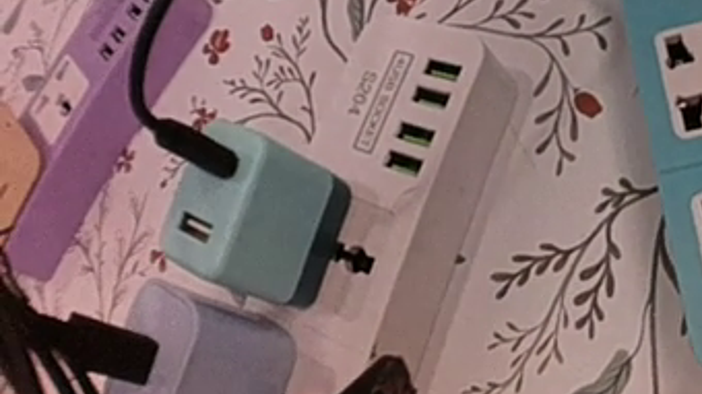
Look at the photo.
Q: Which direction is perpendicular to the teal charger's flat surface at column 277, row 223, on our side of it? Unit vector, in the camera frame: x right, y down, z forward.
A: [0.77, 0.25, -0.59]
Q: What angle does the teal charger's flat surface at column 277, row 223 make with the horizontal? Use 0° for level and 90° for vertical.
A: 89°
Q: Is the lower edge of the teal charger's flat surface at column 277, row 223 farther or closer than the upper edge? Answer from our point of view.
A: farther
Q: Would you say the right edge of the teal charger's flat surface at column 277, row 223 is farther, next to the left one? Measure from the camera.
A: yep
